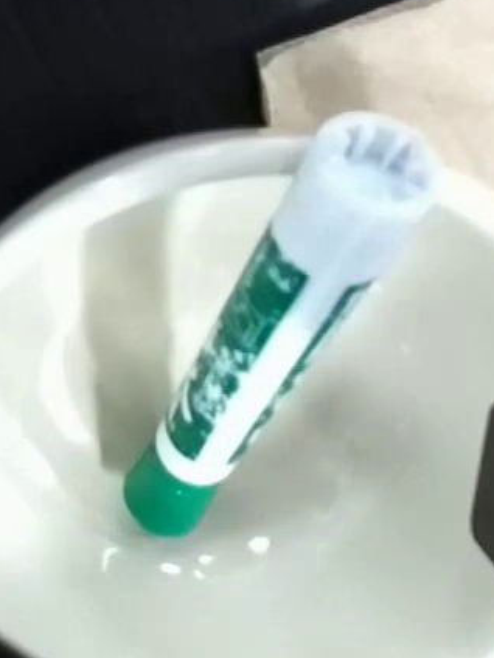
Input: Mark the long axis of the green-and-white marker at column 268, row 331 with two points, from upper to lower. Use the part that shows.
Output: column 397, row 123 and column 146, row 528
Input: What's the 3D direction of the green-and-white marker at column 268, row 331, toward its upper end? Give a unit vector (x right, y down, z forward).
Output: (0.30, -0.53, -0.79)
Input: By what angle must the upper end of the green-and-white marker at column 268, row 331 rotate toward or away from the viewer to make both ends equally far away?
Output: turn it 55 degrees away from the viewer
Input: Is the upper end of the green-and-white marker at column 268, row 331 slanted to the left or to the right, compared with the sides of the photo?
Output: to the right
